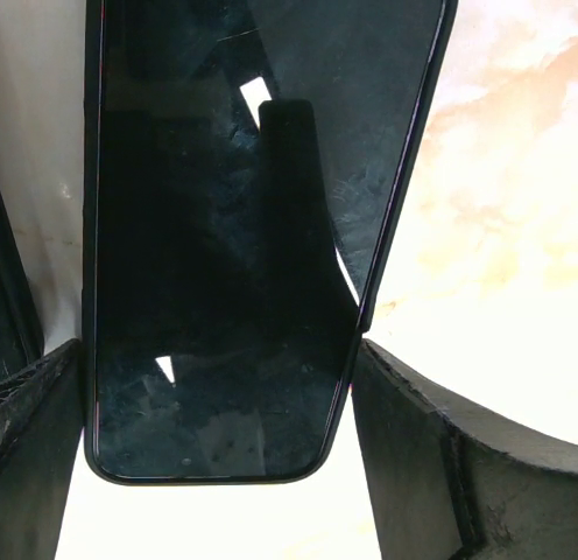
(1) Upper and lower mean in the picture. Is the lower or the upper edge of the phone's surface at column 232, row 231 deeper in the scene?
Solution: lower
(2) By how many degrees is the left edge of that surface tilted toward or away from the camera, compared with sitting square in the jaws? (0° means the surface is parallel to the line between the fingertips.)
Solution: 7 degrees toward
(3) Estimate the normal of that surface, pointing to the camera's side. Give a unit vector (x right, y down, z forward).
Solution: (0.22, 0.43, -0.87)
